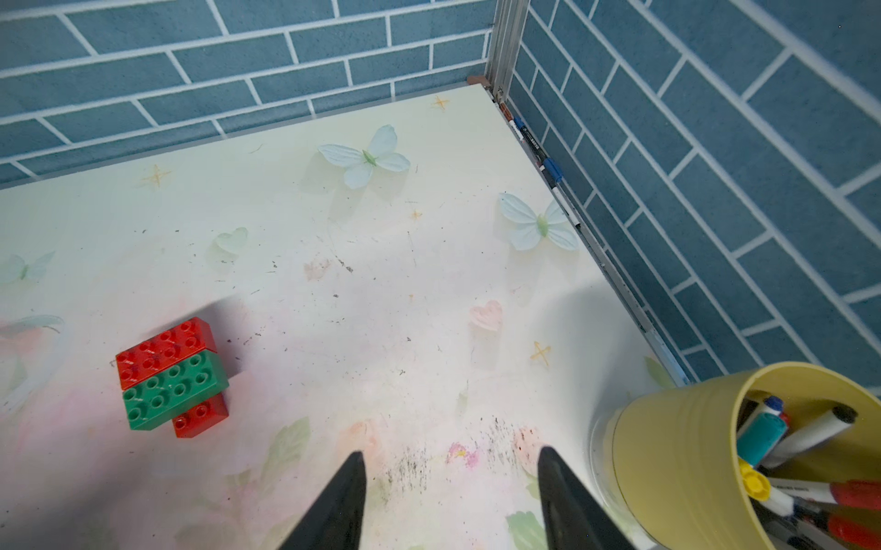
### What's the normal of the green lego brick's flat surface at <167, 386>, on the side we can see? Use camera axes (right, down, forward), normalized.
x=0.09, y=-0.51, z=-0.85

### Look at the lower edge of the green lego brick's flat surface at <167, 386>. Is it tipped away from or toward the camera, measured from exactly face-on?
Toward.

